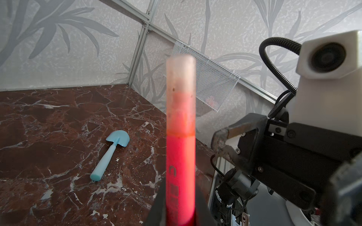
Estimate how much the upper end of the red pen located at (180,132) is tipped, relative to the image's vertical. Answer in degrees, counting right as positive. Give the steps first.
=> Ends: upper (181,55); lower (179,225)
Result: 1
